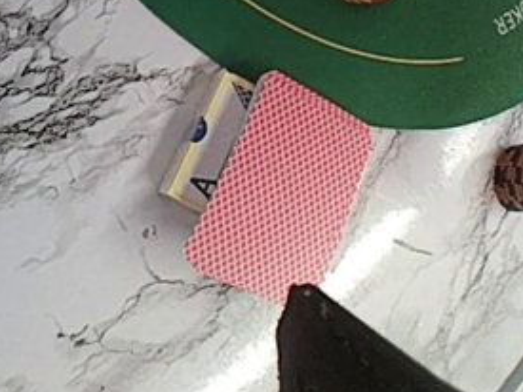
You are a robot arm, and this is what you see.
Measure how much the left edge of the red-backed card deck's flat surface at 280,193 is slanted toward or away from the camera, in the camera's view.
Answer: toward the camera by 23 deg
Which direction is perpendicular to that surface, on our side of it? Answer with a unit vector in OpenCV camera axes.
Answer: [0.37, 0.02, -0.93]
